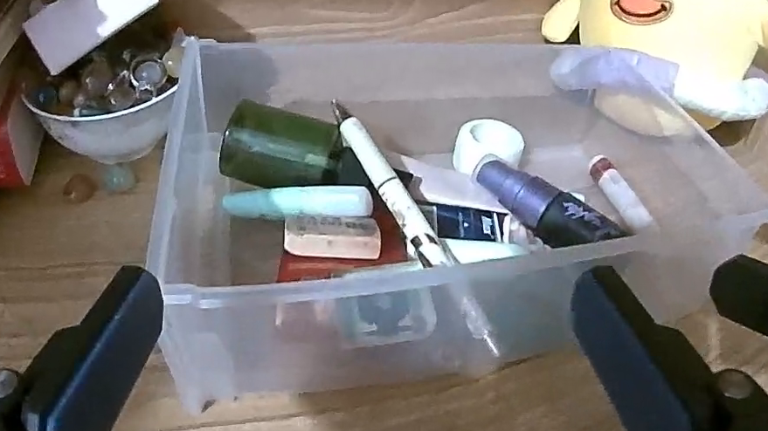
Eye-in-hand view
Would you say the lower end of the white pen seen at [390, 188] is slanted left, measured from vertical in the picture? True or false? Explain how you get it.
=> Ends: lower [443, 271]; upper [337, 105]
Result: False.
